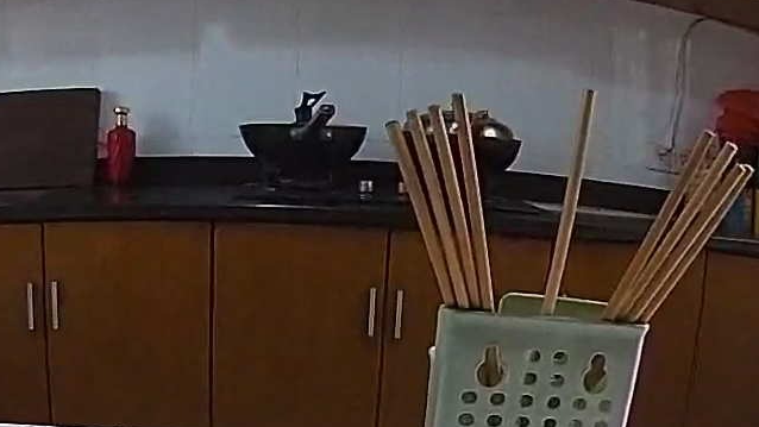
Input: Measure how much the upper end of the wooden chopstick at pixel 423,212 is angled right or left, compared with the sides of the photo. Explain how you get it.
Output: Ends: upper 392,120; lower 450,304
Result: 18 deg left
